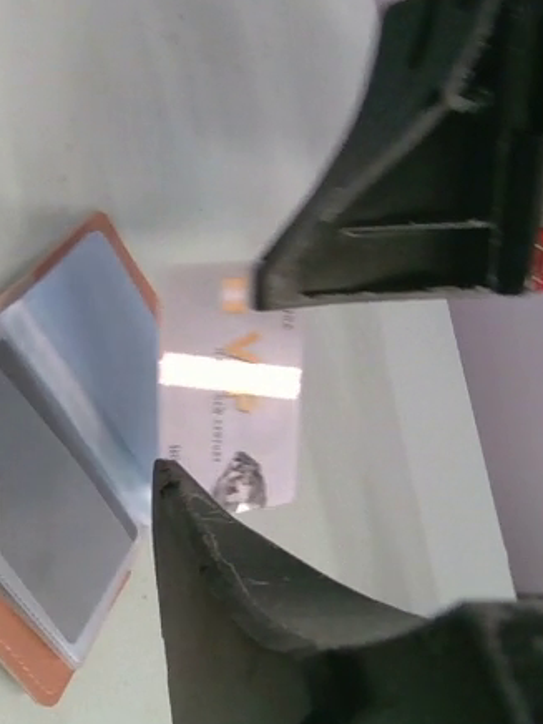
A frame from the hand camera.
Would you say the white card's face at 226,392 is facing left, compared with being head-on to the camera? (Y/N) N
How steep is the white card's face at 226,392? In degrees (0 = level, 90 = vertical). 35°
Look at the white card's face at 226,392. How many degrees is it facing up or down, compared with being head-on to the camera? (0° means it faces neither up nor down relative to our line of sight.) down by 12°
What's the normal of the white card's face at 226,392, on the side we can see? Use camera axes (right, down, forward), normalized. (0.54, 0.14, -0.83)
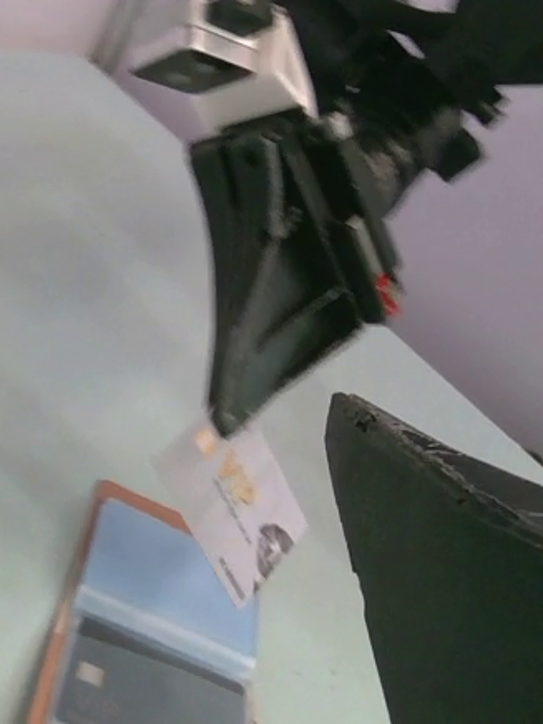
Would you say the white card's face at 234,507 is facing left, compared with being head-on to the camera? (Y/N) N
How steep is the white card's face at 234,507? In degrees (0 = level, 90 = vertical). 44°
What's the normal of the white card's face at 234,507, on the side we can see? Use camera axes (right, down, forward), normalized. (0.73, 0.03, -0.68)
